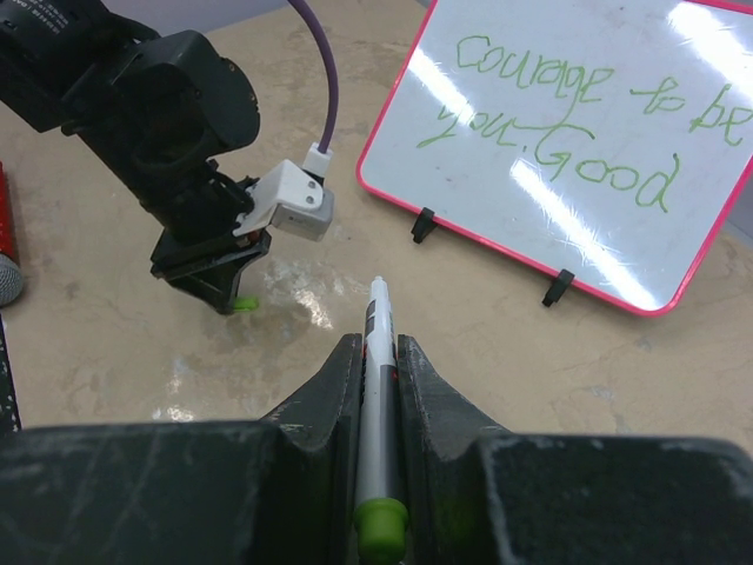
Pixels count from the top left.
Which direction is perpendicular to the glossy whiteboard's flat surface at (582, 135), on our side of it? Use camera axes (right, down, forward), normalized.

(-0.37, -0.06, -0.93)

